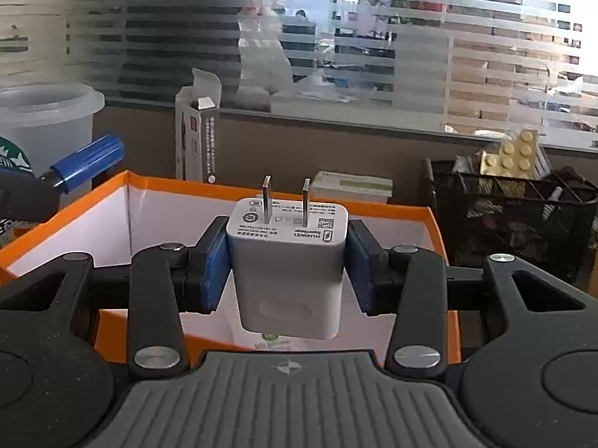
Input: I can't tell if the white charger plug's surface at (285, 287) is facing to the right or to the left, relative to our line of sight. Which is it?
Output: Left
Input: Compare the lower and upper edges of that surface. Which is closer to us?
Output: Upper
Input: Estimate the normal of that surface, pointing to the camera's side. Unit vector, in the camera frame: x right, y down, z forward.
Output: [-0.11, 0.57, -0.81]
